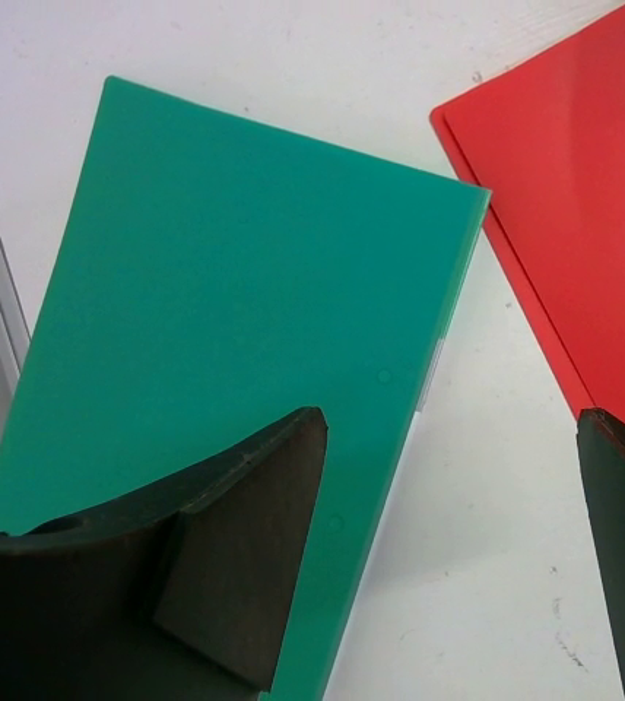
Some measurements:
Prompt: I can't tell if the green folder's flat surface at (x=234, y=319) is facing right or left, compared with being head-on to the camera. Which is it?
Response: left

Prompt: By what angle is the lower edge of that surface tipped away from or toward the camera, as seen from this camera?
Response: toward the camera by 4°

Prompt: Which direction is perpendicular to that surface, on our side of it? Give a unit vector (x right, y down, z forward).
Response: [-0.37, -0.01, -0.93]

